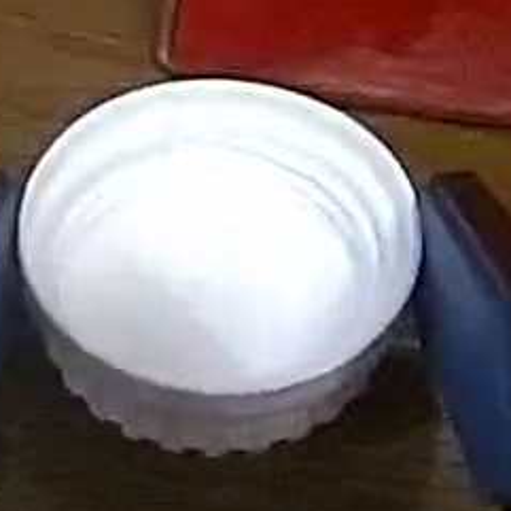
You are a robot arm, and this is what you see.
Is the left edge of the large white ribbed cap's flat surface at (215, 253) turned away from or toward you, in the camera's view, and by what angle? 1° toward
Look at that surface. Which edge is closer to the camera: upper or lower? lower
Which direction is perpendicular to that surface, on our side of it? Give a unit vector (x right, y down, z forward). (0.03, -0.59, -0.81)
